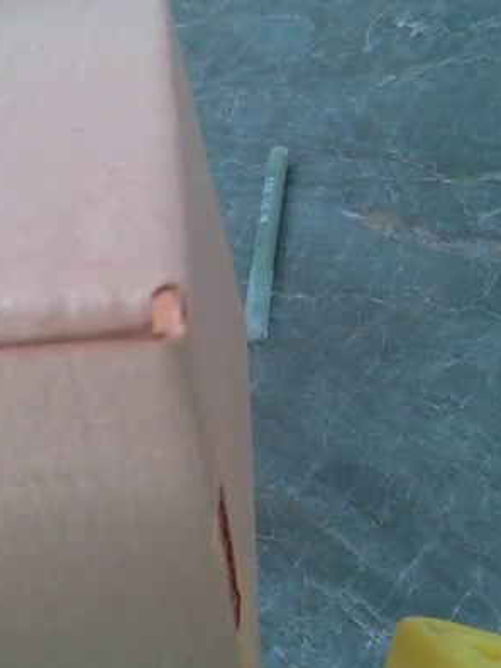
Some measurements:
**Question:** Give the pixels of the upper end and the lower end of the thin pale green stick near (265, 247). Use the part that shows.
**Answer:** (280, 146) and (252, 342)

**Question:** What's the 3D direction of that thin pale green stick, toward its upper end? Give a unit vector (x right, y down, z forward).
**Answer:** [0.12, -0.89, 0.44]

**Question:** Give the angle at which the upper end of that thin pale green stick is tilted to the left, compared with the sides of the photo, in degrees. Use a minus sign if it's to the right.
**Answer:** -8

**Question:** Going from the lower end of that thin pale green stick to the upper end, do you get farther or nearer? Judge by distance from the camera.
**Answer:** farther

